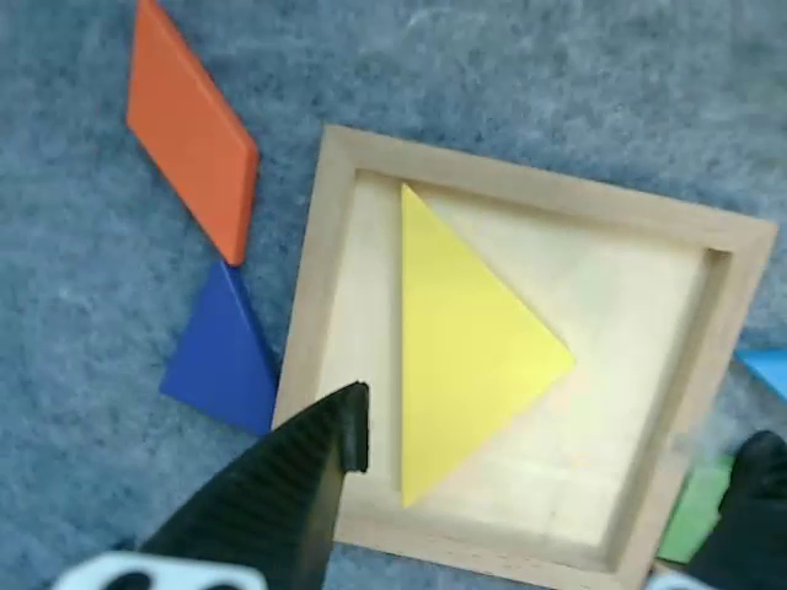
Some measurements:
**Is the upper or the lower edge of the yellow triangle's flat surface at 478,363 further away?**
the lower edge

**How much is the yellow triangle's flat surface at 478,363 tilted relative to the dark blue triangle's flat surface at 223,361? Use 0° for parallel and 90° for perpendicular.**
2°

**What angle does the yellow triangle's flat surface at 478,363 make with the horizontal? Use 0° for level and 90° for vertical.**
1°

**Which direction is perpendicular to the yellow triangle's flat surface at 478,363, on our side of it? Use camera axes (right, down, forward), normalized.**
x=-0.13, y=0.20, z=-0.97

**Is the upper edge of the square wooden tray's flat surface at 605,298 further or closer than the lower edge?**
closer

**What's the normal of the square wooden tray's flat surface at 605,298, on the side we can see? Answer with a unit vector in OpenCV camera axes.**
x=-0.16, y=0.24, z=-0.96

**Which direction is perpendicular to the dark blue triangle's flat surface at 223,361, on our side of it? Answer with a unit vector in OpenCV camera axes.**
x=-0.11, y=0.23, z=-0.97

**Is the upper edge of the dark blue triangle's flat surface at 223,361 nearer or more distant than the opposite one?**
nearer

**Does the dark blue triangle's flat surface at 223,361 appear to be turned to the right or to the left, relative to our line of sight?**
to the left

